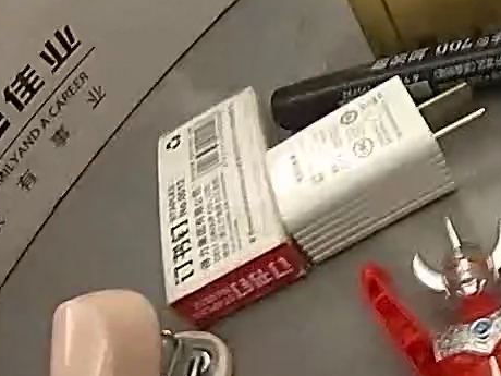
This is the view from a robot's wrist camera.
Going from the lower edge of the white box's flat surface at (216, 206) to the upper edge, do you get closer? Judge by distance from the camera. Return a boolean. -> False
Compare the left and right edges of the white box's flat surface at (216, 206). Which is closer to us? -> The right edge.
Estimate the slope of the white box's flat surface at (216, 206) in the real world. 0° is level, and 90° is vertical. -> 2 degrees.
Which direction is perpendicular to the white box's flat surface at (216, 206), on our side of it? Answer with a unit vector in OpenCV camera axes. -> [-0.51, -0.57, -0.64]
